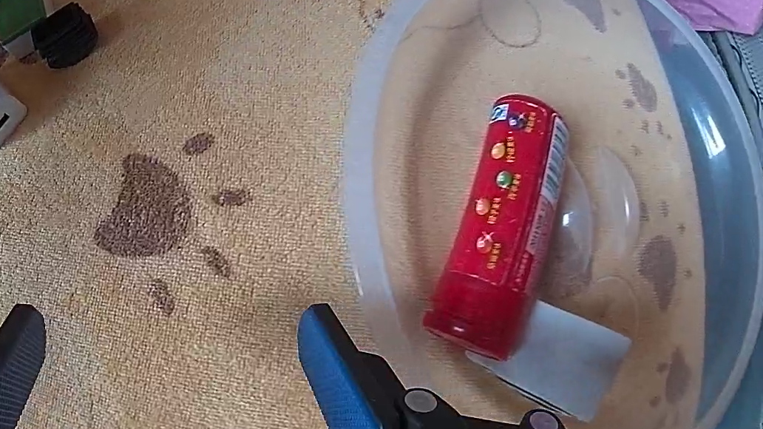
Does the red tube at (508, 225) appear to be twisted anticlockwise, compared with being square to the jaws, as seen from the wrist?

no

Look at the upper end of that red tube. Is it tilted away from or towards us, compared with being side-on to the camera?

away

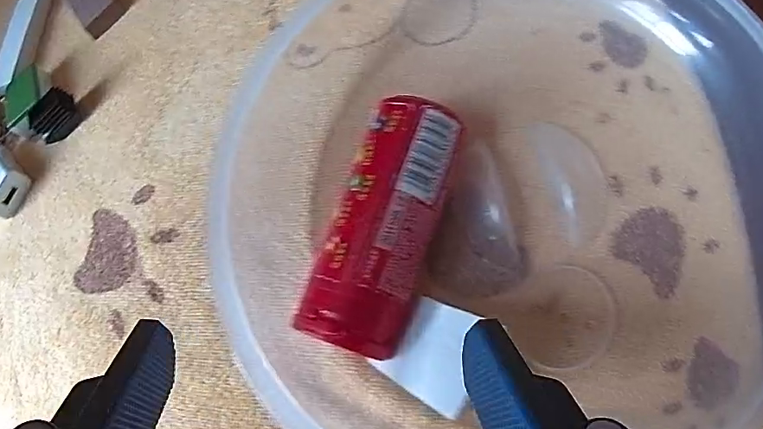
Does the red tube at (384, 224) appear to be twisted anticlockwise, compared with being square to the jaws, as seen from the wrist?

no

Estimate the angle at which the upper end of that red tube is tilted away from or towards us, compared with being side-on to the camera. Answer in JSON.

{"direction": "away", "degrees": 12}

